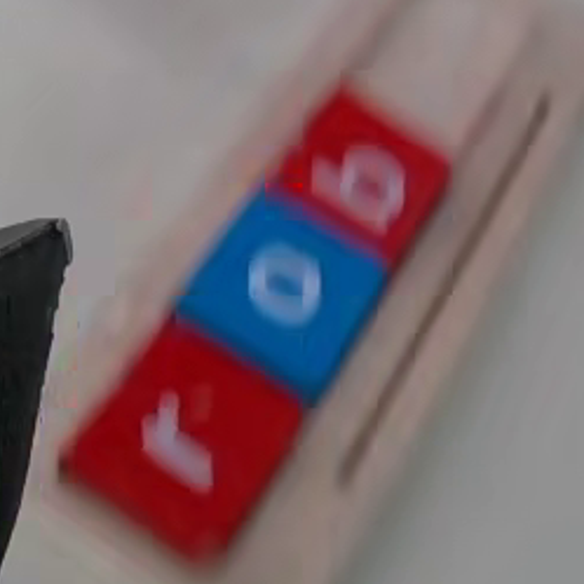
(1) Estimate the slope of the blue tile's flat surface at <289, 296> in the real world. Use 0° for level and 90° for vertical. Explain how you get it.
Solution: Normal (right, down, forward): (0.18, -0.39, -0.90)
Up: (0.20, -0.37, -0.91)
Result: 1 degree.
